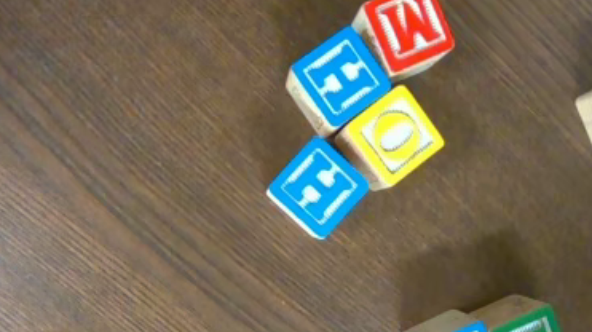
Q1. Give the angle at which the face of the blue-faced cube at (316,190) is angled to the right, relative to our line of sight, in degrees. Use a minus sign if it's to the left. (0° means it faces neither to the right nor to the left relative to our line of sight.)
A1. 7

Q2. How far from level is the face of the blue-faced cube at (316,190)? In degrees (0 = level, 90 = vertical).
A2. 1 deg

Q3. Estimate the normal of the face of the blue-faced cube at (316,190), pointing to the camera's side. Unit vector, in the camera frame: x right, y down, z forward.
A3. [0.09, -0.10, -0.99]

